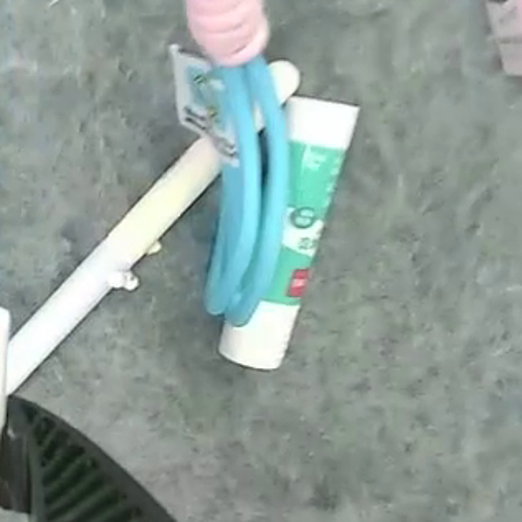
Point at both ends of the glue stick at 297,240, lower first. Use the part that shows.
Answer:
262,371 and 334,102
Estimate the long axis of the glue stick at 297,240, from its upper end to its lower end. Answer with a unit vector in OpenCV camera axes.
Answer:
[-0.23, 0.97, 0.09]
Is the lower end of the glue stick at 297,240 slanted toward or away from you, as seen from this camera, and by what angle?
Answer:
3 deg away from me.
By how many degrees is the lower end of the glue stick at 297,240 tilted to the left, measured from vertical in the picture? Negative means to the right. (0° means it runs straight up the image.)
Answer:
15
